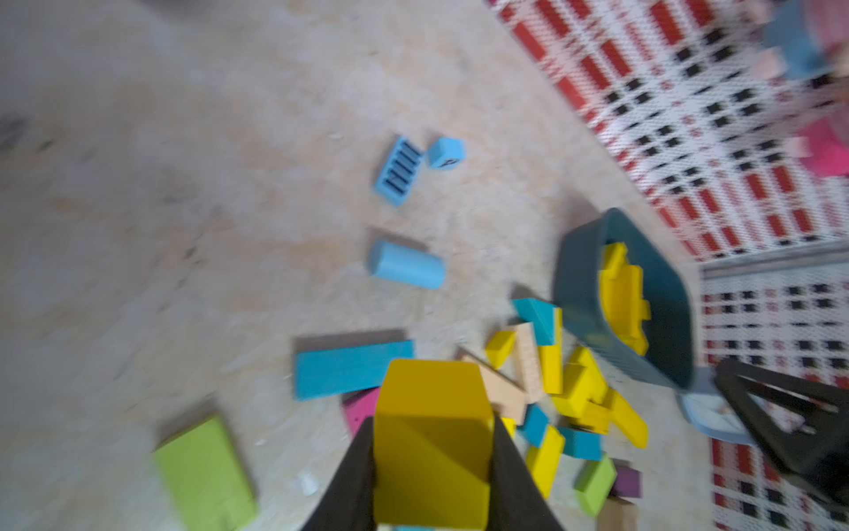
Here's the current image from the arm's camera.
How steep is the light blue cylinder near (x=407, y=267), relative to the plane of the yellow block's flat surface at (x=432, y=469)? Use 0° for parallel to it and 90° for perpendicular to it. 27°
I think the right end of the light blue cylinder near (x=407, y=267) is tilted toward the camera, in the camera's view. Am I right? no
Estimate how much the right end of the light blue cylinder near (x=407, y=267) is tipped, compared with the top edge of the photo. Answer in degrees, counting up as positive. -19
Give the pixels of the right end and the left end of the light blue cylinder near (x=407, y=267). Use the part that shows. (x=443, y=279) and (x=369, y=253)
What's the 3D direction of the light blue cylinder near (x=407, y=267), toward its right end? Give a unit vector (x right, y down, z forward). (0.83, 0.29, 0.48)
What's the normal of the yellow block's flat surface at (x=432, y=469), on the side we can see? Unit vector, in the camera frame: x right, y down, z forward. (0.00, 0.09, -1.00)
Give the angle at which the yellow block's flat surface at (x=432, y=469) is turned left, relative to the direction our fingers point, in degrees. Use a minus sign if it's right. -1
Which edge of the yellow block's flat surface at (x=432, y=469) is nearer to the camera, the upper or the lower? upper
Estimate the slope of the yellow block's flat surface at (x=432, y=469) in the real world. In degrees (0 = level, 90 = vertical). 36°
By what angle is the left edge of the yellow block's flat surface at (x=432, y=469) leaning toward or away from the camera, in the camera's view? 2° toward
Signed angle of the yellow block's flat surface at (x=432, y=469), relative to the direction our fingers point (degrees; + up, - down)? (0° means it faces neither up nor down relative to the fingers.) 22
